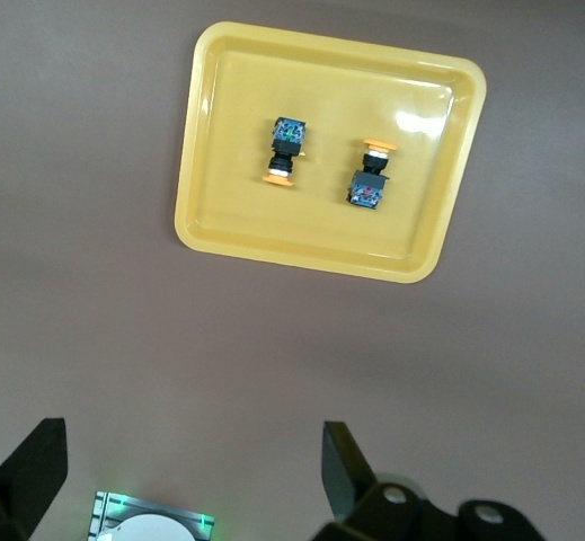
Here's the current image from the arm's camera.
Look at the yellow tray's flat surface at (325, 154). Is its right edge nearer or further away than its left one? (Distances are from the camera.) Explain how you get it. Normal (right, down, forward): [0.09, 0.27, -0.96]
Result: Further away.
